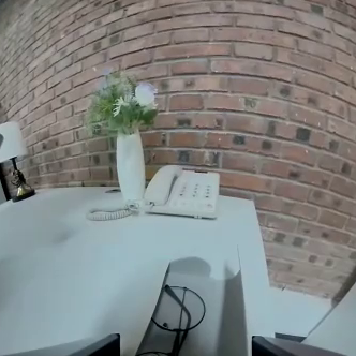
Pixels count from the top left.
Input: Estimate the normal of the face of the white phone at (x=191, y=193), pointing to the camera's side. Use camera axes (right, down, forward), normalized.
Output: [-0.01, -0.90, -0.43]
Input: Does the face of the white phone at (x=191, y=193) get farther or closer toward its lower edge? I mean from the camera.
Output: closer
